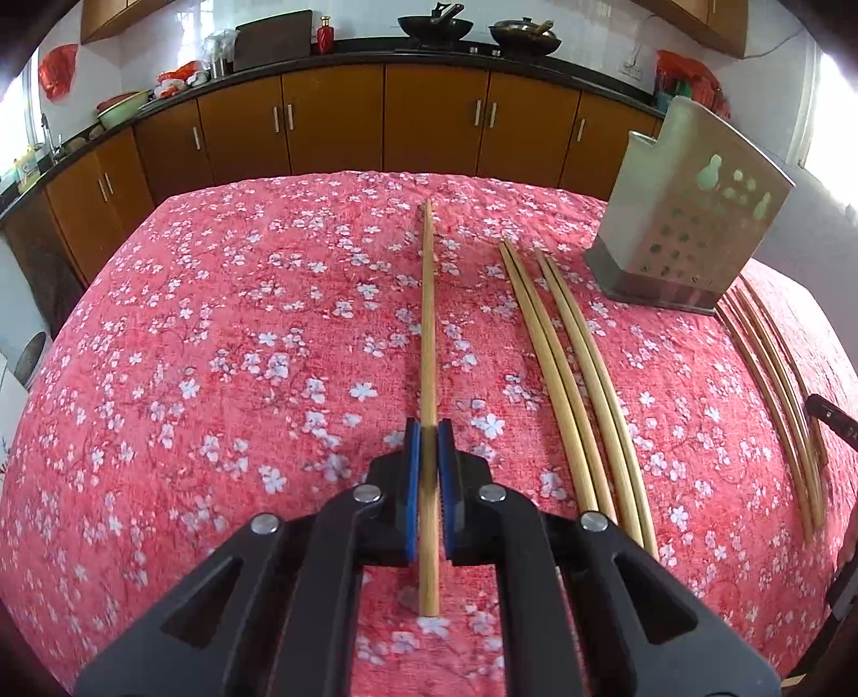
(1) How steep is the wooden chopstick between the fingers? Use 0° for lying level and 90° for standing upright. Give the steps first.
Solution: Ends: lower (429, 616); upper (427, 199)
Axis, upper to lower (right, down, forward): x=0.00, y=0.78, z=-0.63
Up: x=0.07, y=-0.62, z=-0.78
Result: 1 degree
